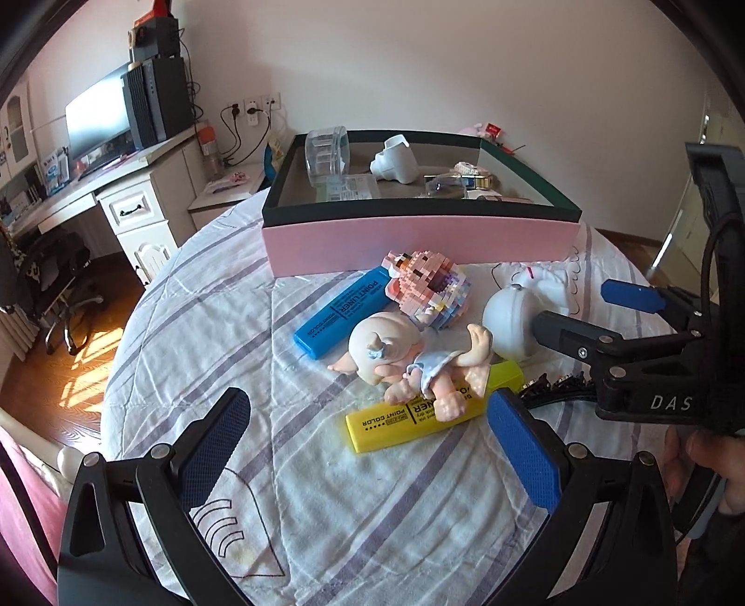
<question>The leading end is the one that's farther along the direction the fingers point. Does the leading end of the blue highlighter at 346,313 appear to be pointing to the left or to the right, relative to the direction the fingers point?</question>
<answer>Right.</answer>
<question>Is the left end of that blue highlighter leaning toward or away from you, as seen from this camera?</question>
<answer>Toward.</answer>
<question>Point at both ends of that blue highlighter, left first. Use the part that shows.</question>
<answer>302,352 and 390,274</answer>
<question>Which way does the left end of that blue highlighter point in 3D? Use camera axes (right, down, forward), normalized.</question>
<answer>[-0.63, 0.58, -0.52]</answer>
